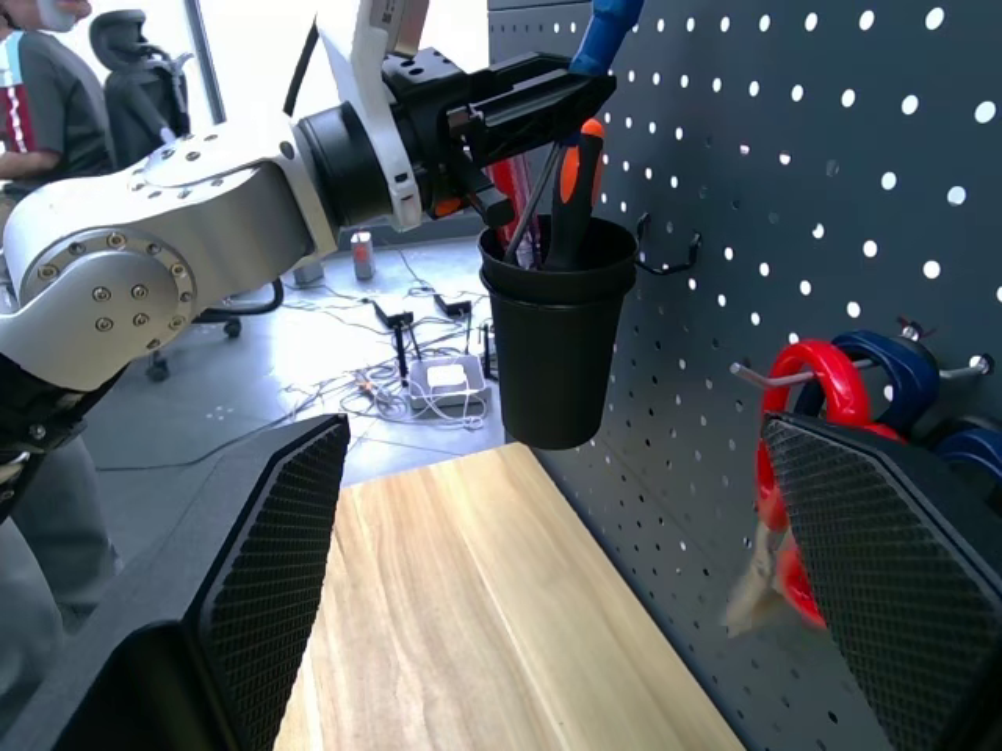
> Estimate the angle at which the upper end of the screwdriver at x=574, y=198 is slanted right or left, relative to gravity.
right by 11 degrees
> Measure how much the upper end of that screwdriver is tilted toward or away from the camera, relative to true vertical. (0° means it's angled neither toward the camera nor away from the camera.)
away by 7 degrees
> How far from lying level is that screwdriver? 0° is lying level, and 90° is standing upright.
77 degrees
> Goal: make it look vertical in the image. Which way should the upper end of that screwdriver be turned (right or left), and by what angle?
turn it left by 12 degrees
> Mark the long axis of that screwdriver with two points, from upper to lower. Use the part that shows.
x=591, y=118 and x=559, y=272
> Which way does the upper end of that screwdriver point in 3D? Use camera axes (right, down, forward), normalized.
x=0.17, y=-0.91, z=-0.39
